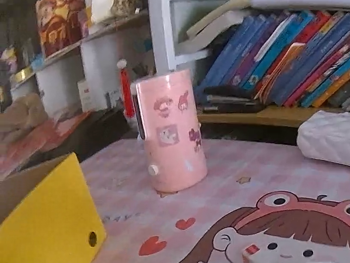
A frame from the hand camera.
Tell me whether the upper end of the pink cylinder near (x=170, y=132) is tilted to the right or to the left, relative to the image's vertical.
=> Left
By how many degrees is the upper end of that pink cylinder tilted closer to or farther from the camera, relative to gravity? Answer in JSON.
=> {"direction": "farther", "degrees": 1}
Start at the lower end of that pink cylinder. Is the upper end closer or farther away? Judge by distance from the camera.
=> Closer
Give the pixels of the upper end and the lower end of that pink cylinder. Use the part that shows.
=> (x=163, y=74) and (x=180, y=190)
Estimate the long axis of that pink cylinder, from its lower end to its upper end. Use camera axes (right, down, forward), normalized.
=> x=-0.18, y=-0.95, z=-0.25
